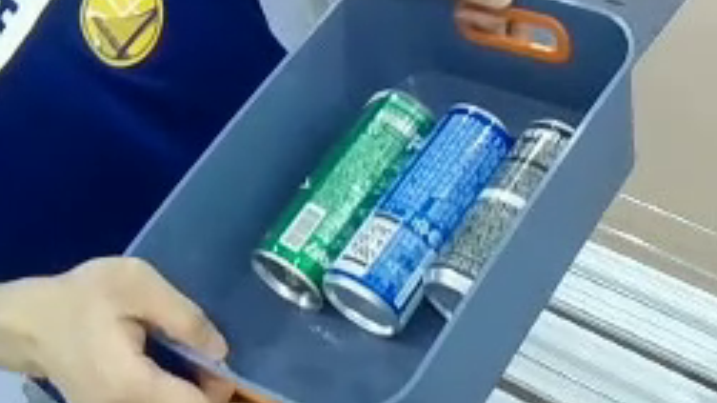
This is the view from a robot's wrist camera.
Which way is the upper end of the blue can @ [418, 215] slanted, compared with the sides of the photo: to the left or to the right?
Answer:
Right
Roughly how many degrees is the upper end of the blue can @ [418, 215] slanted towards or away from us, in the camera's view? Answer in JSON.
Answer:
{"direction": "away", "degrees": 26}
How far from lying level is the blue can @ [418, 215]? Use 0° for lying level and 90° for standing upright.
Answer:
0 degrees
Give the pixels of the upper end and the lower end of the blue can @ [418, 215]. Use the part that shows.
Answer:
[488, 111] and [350, 321]
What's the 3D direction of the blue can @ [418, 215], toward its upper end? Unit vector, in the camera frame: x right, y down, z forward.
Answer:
x=0.51, y=-0.75, z=0.42
